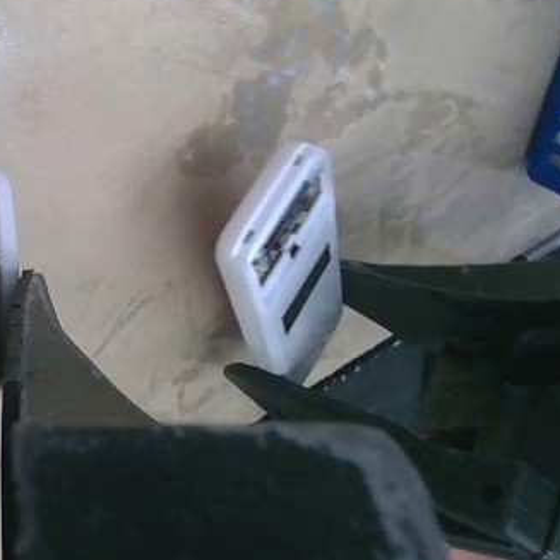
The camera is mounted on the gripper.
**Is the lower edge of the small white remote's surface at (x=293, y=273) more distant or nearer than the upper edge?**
More distant.

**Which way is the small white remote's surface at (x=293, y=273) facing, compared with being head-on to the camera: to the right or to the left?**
Right.

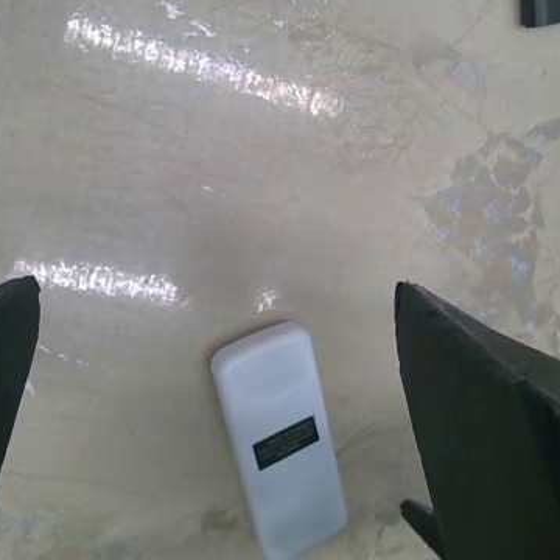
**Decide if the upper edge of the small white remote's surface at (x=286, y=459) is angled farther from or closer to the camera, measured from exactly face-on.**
Closer.

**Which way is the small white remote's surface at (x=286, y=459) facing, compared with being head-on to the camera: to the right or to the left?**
Right.

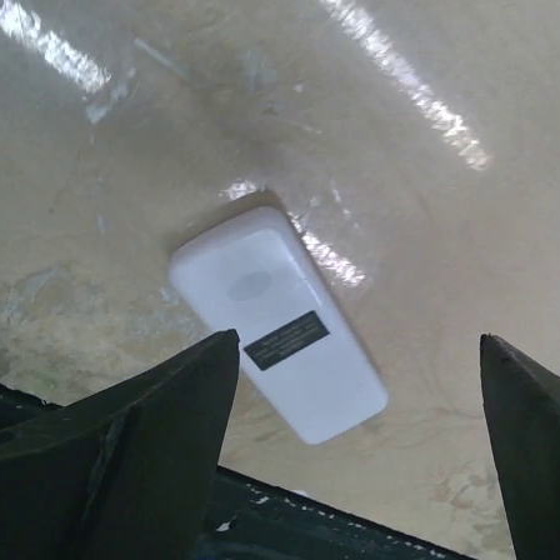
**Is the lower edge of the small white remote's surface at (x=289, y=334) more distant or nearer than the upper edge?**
More distant.

